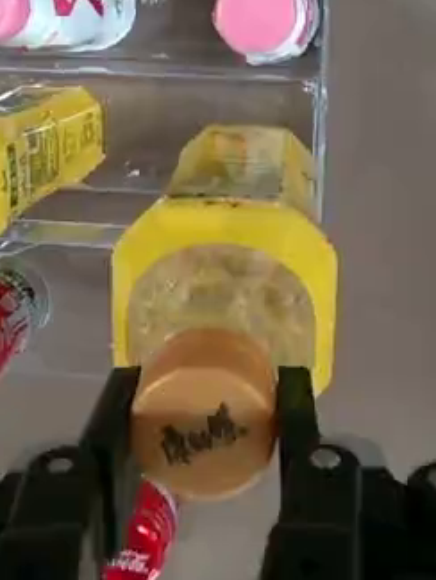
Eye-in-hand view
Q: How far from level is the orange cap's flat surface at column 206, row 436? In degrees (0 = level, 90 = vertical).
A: 7 deg.
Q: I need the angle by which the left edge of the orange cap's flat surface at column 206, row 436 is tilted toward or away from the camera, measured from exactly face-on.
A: Away from the camera by 4 deg.
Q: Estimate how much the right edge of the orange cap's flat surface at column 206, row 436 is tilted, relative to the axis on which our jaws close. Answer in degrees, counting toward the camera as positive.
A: 0
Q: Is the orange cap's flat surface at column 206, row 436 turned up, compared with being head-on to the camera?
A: No.
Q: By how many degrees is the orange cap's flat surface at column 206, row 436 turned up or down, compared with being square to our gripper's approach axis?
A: Down by 1 deg.
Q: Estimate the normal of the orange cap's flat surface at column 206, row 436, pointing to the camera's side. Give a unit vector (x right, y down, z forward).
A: [-0.04, 0.32, -0.95]
